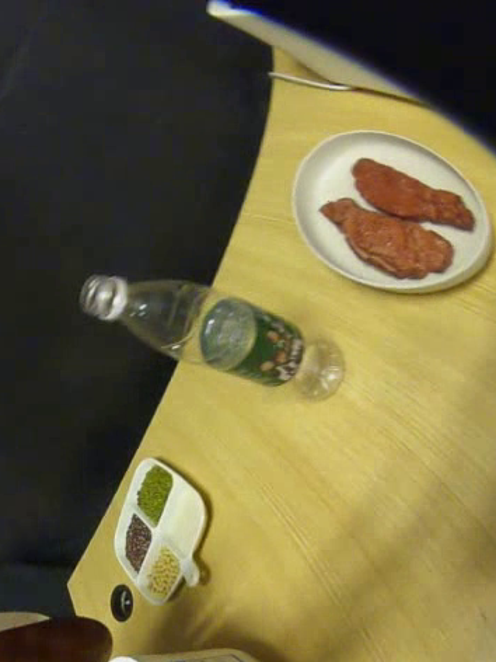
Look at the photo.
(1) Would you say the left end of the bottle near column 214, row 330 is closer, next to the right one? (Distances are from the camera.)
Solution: yes
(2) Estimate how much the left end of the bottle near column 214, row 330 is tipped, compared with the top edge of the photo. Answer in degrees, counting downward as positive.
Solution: -18
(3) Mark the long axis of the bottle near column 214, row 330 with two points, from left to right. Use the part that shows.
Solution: column 80, row 294 and column 341, row 380
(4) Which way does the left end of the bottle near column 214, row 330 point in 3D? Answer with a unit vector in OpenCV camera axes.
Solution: x=-0.75, y=-0.28, z=-0.60
